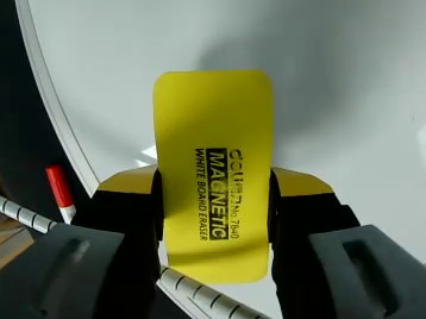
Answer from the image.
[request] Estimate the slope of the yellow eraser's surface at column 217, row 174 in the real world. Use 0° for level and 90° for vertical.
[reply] 5 degrees
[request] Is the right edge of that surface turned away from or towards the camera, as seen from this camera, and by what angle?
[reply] away from the camera by 1 degree
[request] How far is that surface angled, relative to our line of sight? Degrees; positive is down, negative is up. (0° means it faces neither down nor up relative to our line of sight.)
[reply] 19
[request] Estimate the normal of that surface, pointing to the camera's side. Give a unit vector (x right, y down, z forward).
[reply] x=-0.01, y=0.26, z=-0.96
